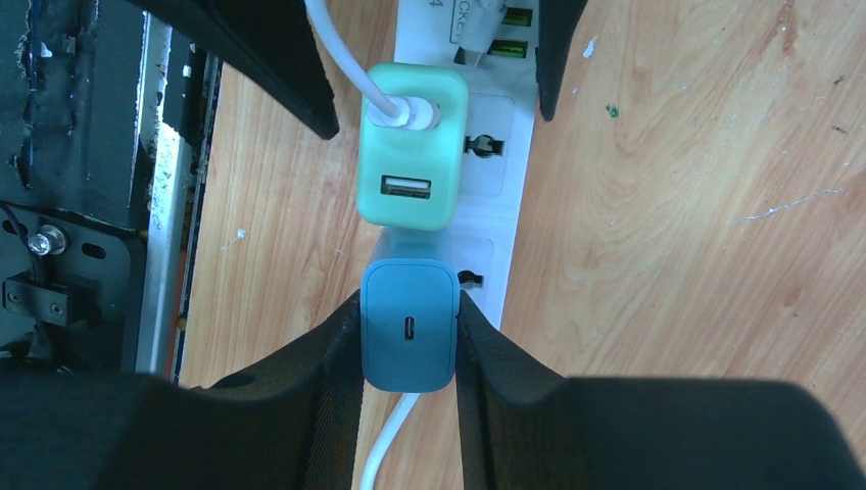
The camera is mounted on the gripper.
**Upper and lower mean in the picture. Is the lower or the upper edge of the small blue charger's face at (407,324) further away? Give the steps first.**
Normal (right, down, forward): x=0.01, y=0.23, z=-0.97
Result: lower

